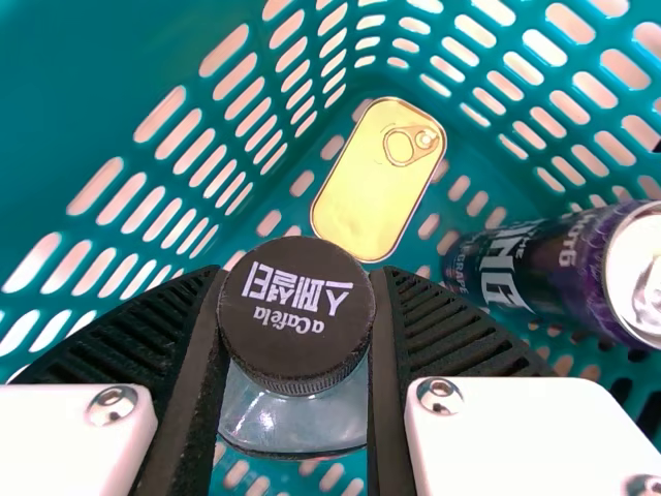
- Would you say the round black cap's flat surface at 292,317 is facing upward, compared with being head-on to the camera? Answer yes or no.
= yes
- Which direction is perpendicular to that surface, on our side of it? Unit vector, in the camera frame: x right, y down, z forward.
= [0.01, -0.48, -0.88]
